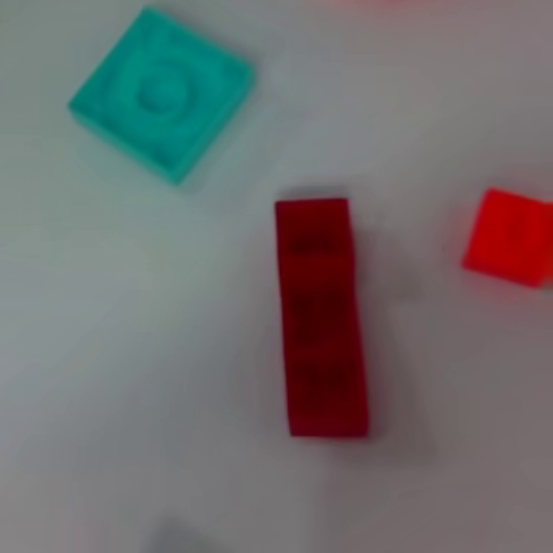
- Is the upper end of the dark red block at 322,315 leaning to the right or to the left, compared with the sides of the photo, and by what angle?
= Left by 4°
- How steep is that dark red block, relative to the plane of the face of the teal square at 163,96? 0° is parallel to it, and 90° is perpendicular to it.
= 1°
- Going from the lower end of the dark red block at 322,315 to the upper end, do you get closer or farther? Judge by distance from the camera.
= Farther
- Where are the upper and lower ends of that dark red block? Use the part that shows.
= 315,198 and 330,438
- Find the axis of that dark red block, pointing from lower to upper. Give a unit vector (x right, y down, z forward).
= x=-0.03, y=-0.98, z=0.21
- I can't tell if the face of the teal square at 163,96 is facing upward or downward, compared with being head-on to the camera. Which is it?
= Up
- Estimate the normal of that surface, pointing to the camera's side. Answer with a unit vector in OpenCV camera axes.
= x=0.01, y=-0.21, z=-0.98
